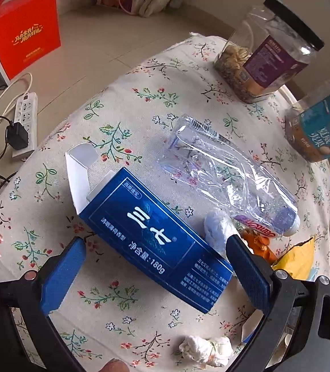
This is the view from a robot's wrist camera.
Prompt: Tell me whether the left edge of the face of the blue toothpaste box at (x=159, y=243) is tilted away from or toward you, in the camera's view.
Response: toward

